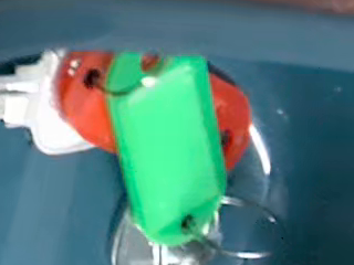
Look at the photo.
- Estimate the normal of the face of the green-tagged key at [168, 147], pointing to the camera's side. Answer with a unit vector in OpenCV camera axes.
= (0.55, 0.50, -0.67)
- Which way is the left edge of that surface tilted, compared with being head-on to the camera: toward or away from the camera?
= toward the camera
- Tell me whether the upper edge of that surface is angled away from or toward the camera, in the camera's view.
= toward the camera
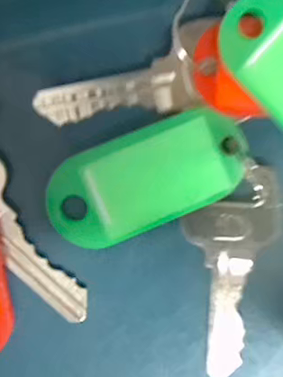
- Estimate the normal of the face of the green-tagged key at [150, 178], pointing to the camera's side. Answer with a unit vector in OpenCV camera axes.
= (-0.13, 0.19, -0.97)
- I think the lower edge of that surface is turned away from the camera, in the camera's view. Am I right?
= yes
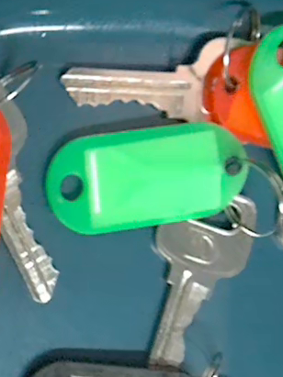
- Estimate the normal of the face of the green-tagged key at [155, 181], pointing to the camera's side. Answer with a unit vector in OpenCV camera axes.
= (0.48, 0.05, -0.88)
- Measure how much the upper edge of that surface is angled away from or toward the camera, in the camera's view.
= toward the camera by 3°
